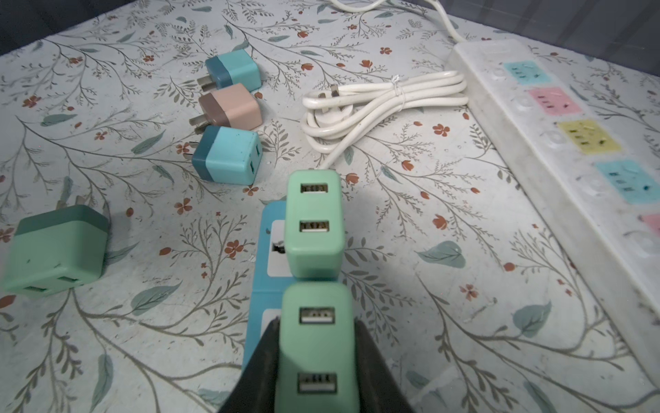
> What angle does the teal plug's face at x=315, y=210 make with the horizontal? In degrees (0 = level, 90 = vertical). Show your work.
Normal (right, down, forward): x=0.04, y=-0.49, z=-0.87
Up: x=0.05, y=-0.50, z=-0.86
Result: 1 deg
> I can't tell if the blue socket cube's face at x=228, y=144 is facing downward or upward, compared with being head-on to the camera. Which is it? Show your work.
Normal (right, down, forward): x=0.09, y=-0.49, z=-0.87
Result: Up
